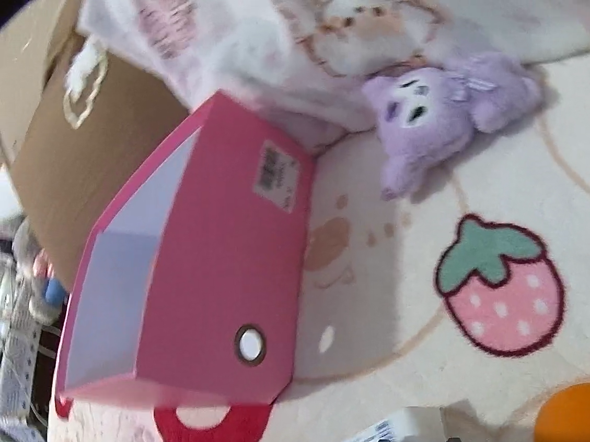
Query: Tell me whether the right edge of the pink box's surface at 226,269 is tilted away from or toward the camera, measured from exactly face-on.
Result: away
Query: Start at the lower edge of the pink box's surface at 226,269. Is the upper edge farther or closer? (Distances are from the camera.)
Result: farther
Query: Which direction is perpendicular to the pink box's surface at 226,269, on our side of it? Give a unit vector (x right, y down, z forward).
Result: x=0.70, y=-0.30, z=-0.65
